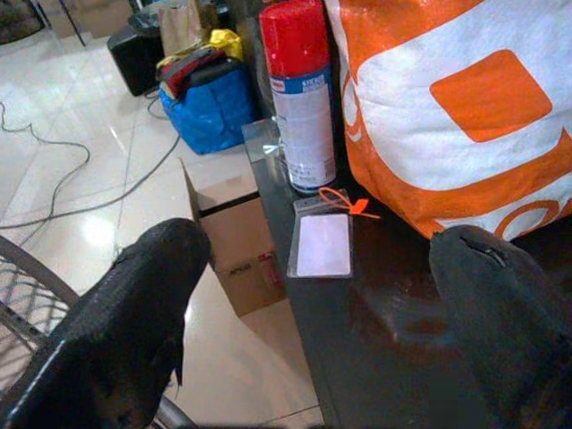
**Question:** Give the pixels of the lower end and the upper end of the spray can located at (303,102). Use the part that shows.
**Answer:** (312,192) and (292,0)

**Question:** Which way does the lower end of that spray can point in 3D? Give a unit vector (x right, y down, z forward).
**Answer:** x=0.13, y=0.74, z=0.66

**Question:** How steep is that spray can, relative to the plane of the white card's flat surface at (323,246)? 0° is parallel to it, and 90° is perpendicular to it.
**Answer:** 86 degrees

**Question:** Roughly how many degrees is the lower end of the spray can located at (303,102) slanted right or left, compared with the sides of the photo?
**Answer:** 6 degrees right

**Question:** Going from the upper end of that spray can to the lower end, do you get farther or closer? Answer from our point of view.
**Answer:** farther

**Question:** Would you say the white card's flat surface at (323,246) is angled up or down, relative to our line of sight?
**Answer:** up

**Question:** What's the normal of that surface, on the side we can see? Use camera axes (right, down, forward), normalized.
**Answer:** x=-0.17, y=-0.69, z=-0.70

